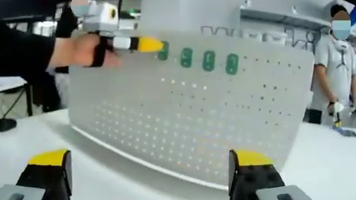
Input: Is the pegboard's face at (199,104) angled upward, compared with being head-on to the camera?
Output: No.
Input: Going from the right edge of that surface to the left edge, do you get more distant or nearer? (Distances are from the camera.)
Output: More distant.
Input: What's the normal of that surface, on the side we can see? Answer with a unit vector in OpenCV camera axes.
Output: (-0.32, 0.20, -0.92)
